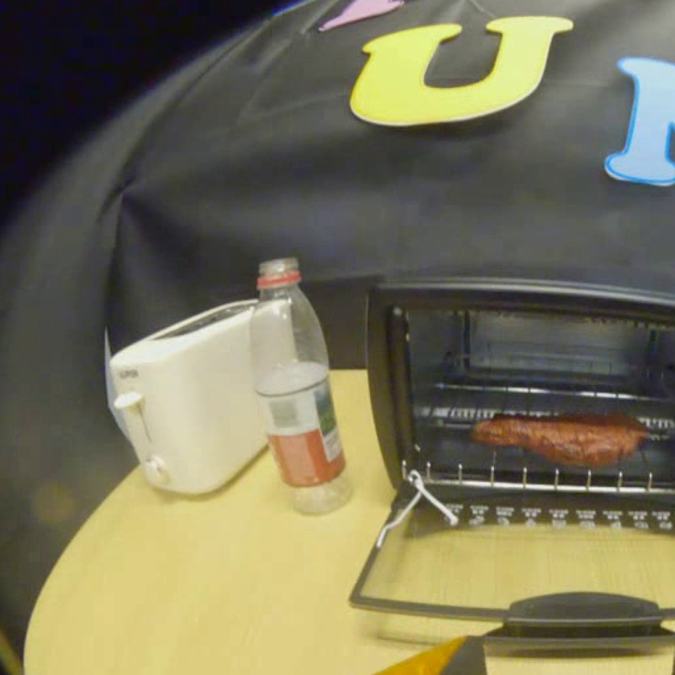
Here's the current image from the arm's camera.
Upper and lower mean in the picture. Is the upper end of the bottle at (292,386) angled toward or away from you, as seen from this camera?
toward
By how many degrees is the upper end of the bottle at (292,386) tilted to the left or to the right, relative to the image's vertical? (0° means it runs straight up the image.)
12° left
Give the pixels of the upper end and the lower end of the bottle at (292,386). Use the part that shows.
(277,259) and (328,511)
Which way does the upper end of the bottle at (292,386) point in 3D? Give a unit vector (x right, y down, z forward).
(-0.14, -0.98, -0.17)
